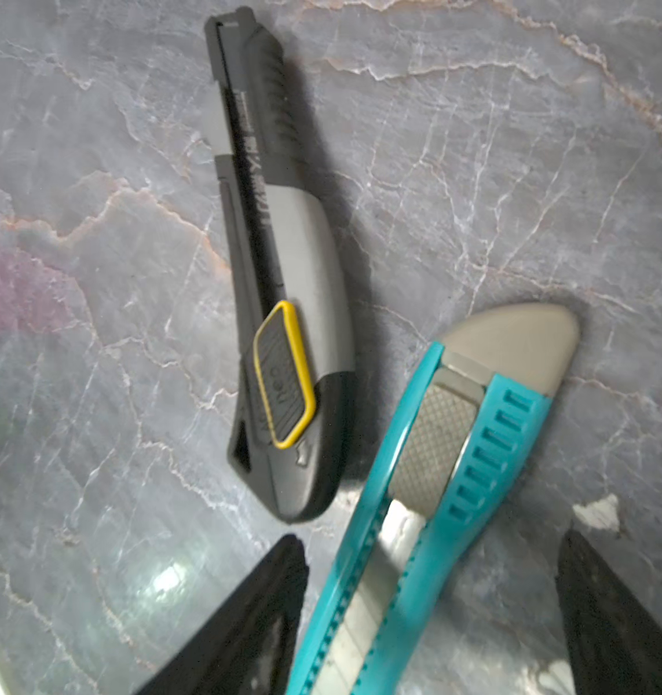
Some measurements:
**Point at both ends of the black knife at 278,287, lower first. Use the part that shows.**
314,519 and 237,6

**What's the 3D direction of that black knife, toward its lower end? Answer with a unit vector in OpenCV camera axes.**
x=0.18, y=0.96, z=-0.23

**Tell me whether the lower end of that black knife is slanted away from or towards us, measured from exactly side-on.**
Towards

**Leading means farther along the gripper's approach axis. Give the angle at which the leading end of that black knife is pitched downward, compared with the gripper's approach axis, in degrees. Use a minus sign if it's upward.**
-51

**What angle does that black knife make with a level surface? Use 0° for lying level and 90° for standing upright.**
4°

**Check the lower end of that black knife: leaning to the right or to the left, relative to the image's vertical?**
Right

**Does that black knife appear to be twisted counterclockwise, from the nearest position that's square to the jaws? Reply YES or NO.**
YES

